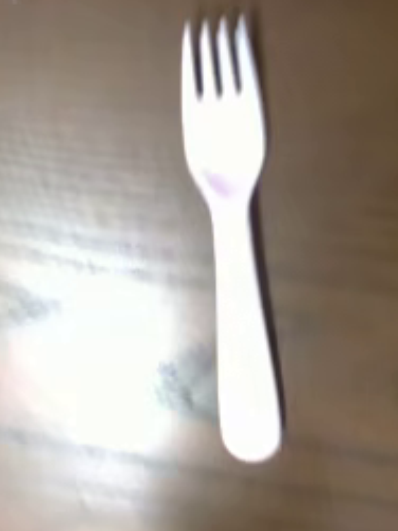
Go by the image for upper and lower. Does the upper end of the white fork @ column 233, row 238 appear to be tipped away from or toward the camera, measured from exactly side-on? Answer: toward
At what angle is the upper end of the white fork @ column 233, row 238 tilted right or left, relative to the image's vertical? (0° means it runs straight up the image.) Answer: left by 6 degrees
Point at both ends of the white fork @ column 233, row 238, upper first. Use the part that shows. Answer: column 212, row 20 and column 255, row 460
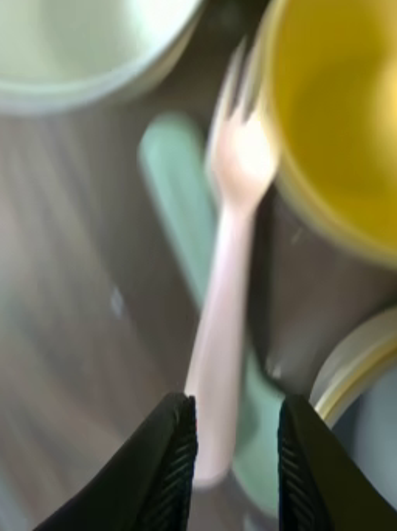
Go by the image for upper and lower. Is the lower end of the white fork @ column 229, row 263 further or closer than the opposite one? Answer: further
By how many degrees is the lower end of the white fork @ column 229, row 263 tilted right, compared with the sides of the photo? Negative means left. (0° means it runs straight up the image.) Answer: -5
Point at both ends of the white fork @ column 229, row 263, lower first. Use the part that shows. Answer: column 208, row 487 and column 249, row 44
